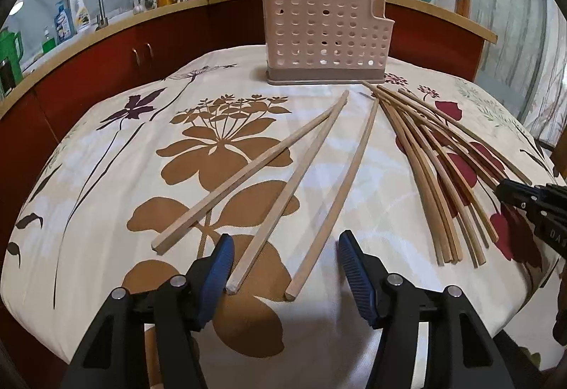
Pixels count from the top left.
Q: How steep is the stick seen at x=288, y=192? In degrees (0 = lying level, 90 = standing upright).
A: 1°.
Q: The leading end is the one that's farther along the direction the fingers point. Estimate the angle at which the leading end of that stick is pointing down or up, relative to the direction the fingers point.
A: Up by 34°.
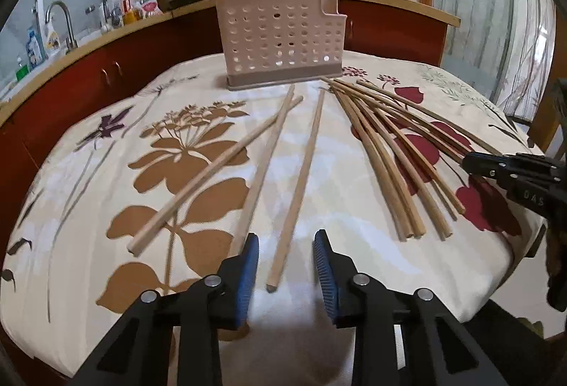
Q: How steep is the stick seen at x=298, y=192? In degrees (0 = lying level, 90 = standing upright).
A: 0°.
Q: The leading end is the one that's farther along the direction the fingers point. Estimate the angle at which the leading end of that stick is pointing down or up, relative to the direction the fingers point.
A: Up by 34°.
